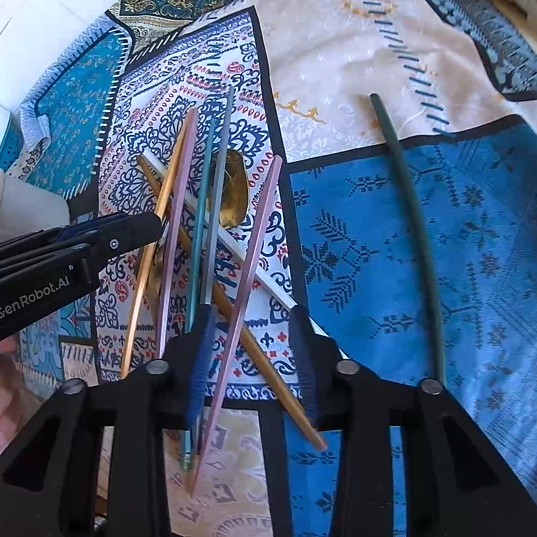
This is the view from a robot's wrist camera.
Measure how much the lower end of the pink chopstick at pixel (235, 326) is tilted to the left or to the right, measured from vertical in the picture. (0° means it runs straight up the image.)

14° left

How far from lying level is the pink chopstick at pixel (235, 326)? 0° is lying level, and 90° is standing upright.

2°

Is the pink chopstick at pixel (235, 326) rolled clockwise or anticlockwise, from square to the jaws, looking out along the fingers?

clockwise

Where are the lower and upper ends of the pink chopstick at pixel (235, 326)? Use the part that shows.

(193, 493) and (276, 155)

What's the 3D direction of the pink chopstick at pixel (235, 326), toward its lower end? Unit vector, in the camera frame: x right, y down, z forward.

x=-0.23, y=0.97, z=0.02

